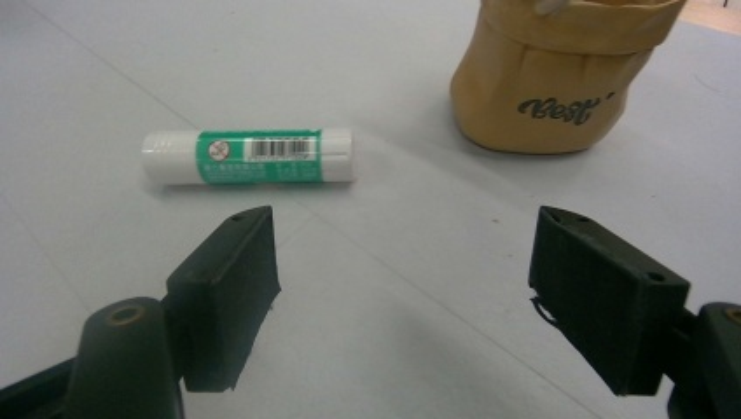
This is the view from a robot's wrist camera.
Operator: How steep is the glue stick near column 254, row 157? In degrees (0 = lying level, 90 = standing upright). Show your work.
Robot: Ends: right column 352, row 157; left column 142, row 158
Axis, left to right (right, down, forward): x=1.00, y=0.00, z=0.00
Up: x=-0.01, y=-0.60, z=-0.80
Result: 1°
